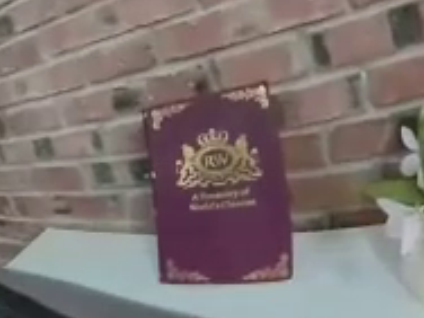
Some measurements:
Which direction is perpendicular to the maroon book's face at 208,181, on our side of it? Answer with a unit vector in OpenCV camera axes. x=-0.12, y=-0.02, z=-0.99
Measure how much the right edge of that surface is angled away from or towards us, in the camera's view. towards by 7°
